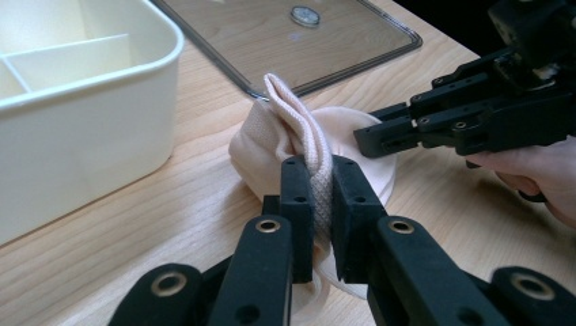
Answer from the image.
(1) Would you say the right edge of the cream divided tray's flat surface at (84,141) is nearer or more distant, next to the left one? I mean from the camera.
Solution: more distant
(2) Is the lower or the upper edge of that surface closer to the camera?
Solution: upper
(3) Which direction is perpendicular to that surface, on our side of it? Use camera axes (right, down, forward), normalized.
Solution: (0.68, 0.70, -0.22)
